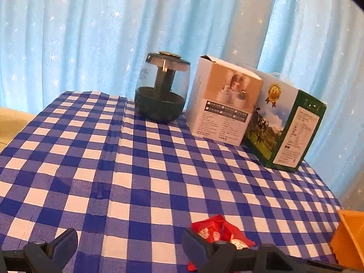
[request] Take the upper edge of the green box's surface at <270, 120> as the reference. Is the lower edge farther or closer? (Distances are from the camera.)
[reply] closer
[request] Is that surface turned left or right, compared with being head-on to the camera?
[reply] left
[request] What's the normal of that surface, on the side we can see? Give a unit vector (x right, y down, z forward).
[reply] [-0.93, -0.11, -0.36]
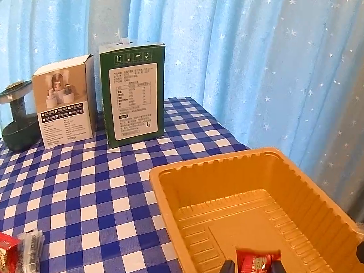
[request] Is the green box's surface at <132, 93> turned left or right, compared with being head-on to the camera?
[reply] right
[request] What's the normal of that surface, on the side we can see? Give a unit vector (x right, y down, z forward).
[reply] [0.33, 0.42, -0.84]
